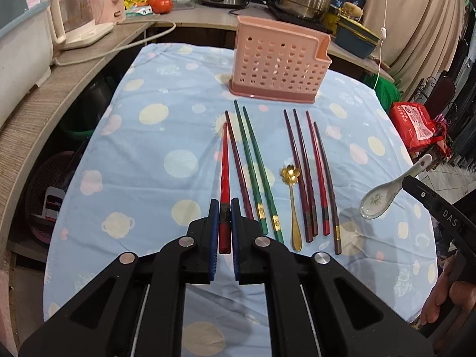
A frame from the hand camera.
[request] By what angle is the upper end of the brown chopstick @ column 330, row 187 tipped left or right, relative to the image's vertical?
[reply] Left by 10 deg
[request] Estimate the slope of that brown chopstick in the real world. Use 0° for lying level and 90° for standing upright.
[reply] 0 deg
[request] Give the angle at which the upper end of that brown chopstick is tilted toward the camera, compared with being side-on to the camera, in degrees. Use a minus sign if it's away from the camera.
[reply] -28
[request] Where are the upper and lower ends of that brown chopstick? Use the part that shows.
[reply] column 314, row 121 and column 338, row 254
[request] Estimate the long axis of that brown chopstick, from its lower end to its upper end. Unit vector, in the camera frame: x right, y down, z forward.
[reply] [0.06, -0.86, 0.50]
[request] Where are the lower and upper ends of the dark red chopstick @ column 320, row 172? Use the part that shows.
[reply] column 326, row 235 and column 306, row 110
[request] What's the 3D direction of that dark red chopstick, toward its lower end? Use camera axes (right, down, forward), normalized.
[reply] [-0.09, 0.86, -0.50]
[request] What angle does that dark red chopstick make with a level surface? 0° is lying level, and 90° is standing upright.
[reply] 0 deg
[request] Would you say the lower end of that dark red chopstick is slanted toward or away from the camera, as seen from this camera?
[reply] Toward
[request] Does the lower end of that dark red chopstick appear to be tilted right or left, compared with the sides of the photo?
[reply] Right
